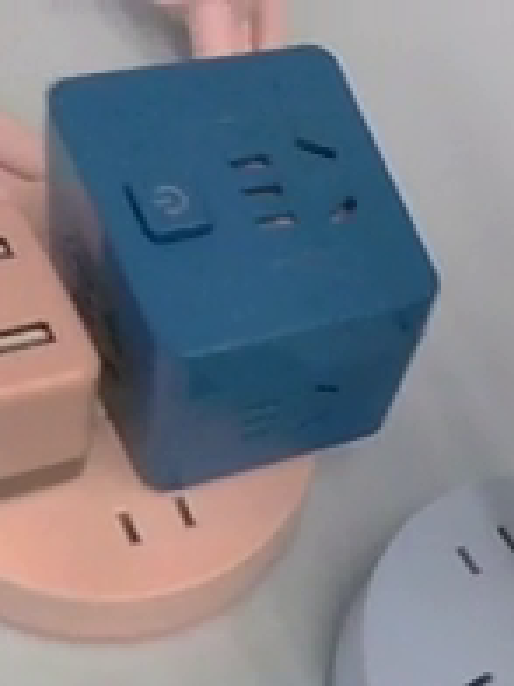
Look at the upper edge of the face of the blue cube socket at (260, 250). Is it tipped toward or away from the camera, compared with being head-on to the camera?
away from the camera
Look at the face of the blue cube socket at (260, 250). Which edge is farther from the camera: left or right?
the right edge
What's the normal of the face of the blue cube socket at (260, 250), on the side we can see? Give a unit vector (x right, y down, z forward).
(0.14, -0.49, -0.86)
